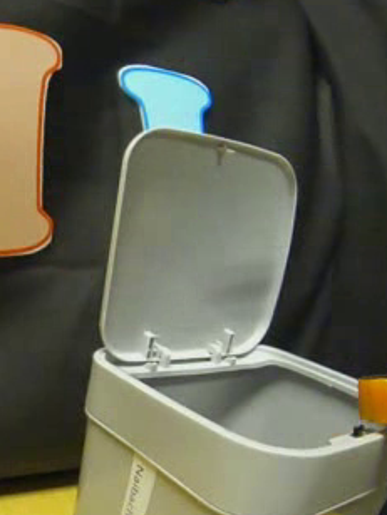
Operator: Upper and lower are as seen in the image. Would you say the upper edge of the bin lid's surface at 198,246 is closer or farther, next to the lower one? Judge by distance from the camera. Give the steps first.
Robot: Normal (right, down, forward): x=0.63, y=0.24, z=-0.74
Result: closer
